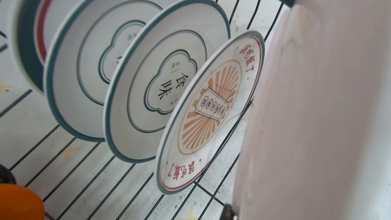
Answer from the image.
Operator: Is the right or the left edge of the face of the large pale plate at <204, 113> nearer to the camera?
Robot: The left edge.
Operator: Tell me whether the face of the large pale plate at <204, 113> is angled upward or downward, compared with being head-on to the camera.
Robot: Downward.
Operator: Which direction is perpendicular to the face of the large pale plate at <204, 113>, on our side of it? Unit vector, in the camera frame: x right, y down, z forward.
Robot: (0.75, 0.50, -0.43)
